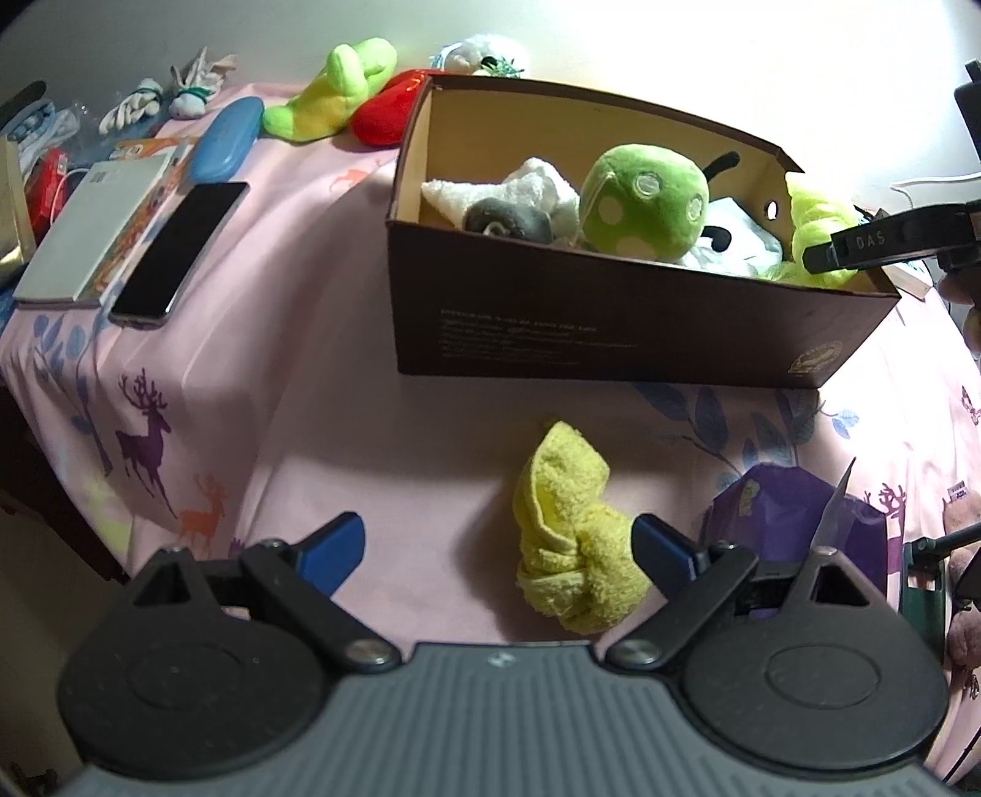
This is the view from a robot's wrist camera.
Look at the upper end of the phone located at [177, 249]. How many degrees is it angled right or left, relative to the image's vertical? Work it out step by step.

Ends: upper [233, 172]; lower [129, 332]
Result: 33° right

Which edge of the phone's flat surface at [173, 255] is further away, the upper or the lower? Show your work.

Normal (right, down, forward): (0.07, -0.44, -0.89)
Result: upper

